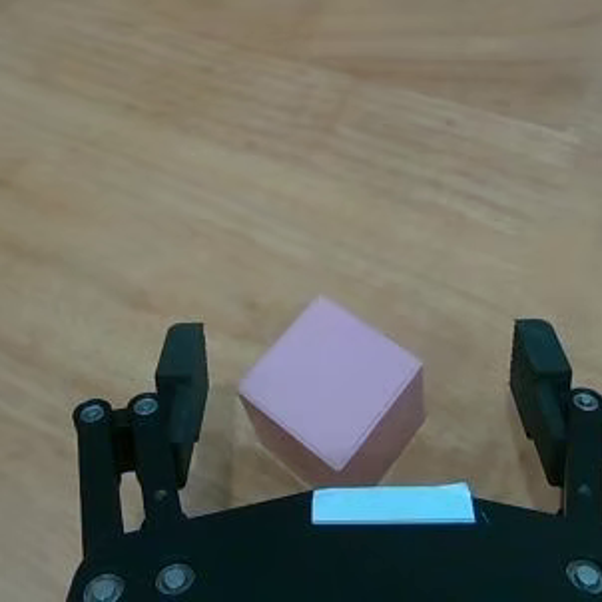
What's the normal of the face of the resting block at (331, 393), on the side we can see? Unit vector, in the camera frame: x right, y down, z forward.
(-0.13, -0.52, -0.84)
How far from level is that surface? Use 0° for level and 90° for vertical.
1°
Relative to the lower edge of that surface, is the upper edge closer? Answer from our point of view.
No
